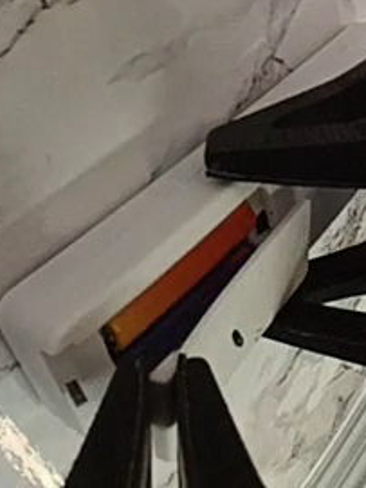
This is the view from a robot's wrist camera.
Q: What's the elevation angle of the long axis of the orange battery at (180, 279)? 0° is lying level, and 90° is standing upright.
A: 2 degrees
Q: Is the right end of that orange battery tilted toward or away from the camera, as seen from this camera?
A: away
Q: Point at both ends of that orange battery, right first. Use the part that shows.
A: (254, 210) and (105, 346)
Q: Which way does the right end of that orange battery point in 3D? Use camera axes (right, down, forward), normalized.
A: x=0.66, y=-0.59, z=0.47
